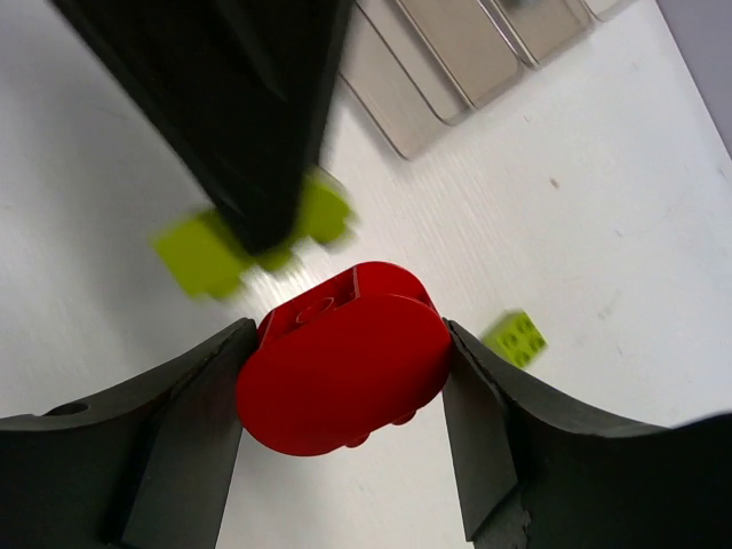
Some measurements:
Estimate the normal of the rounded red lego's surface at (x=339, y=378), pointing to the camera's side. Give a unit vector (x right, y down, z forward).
x=0.07, y=0.33, z=-0.94
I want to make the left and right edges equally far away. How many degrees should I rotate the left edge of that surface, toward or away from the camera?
Turn it 1 deg away from the camera
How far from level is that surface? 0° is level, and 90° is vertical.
31 deg
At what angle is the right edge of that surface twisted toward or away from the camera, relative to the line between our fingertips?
4 deg away
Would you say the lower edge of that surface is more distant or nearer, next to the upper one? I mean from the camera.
More distant
